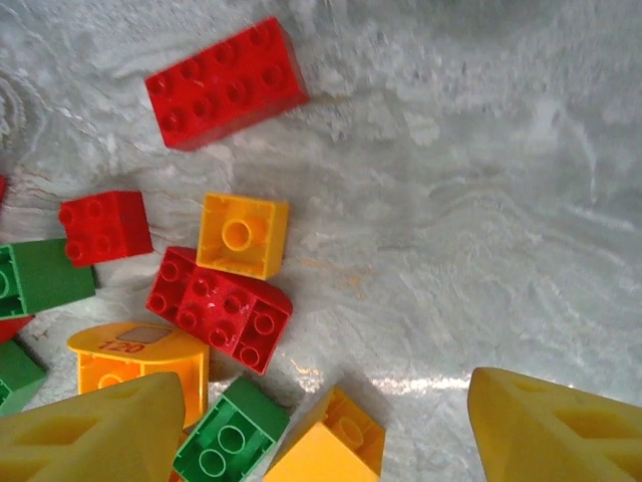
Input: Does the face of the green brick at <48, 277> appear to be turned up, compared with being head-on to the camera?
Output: Yes.
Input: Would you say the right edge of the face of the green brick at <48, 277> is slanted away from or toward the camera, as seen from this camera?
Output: Away.
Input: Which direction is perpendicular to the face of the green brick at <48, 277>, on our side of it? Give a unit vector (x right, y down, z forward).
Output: x=0.96, y=-0.17, z=-0.24
